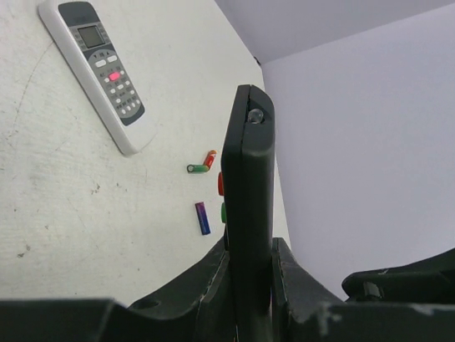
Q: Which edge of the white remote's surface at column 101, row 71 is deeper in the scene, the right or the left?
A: The right edge
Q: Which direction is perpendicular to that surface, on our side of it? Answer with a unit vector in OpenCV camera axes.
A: (0.90, -0.21, -0.39)
